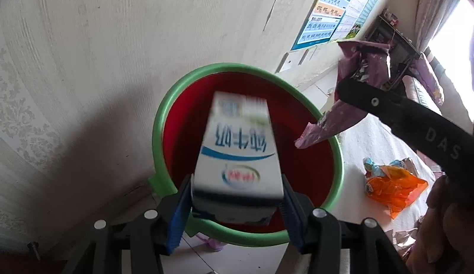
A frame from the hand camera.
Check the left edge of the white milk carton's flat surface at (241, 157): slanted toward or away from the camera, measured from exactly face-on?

Toward

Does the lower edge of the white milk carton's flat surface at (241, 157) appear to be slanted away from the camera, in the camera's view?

Nope

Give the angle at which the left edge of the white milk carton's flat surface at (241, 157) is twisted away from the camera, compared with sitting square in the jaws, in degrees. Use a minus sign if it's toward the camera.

-8

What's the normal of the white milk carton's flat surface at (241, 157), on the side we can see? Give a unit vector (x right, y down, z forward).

(0.15, -0.53, -0.84)

